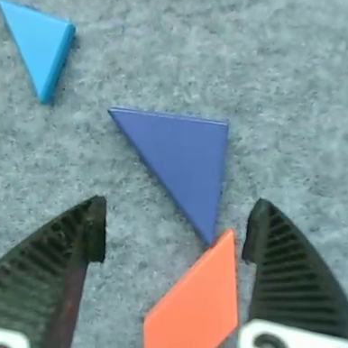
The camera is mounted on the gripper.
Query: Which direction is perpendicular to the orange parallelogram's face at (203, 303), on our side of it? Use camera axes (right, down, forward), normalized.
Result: x=-0.01, y=0.02, z=-1.00
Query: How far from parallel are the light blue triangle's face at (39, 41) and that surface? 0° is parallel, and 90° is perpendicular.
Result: 2°
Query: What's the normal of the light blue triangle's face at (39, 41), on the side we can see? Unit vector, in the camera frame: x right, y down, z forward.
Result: x=-0.03, y=0.05, z=-1.00
